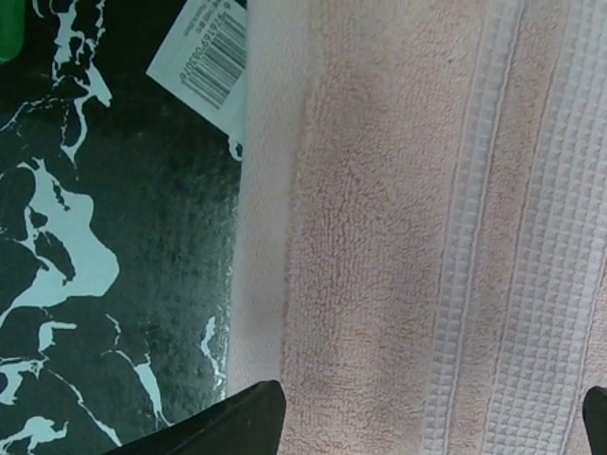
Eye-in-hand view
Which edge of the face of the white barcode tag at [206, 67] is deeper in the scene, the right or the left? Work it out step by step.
Normal (right, down, forward): x=-0.14, y=0.10, z=-0.99
Result: left

